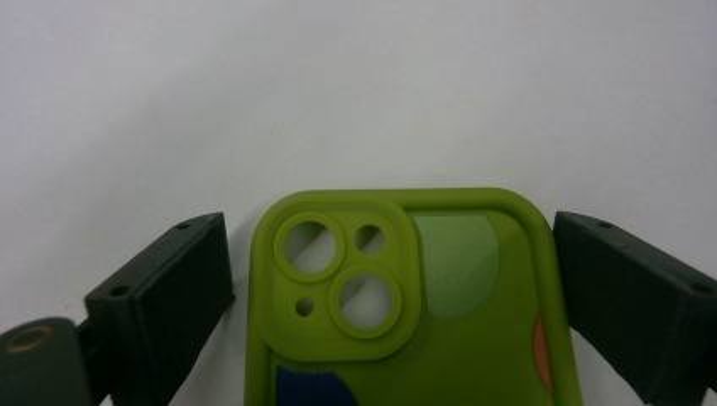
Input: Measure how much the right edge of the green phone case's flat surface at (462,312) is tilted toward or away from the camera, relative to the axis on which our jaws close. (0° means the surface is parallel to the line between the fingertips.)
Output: away from the camera by 1°
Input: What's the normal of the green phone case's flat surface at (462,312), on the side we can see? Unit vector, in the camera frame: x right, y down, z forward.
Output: [0.03, -0.24, -0.97]
